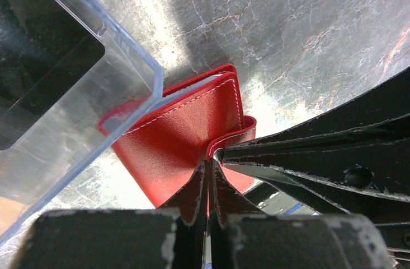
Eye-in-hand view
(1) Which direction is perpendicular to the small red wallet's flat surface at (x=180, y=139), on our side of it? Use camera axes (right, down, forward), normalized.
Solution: [0.41, 0.50, -0.76]
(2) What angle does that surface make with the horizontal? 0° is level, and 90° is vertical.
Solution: 5 degrees.
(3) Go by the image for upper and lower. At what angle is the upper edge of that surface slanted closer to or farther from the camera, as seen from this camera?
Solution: 33 degrees closer to the camera.
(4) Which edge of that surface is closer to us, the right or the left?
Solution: The left edge.
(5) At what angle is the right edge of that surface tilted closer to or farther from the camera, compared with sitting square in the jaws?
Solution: 26 degrees farther from the camera.
